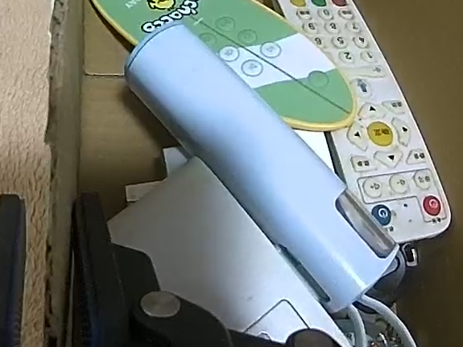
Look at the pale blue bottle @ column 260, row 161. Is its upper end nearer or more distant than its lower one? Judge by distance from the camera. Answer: more distant
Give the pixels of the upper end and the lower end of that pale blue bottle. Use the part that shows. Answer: column 143, row 40 and column 370, row 286
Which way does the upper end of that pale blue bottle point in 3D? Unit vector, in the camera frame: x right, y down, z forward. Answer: (-0.67, -0.72, 0.17)
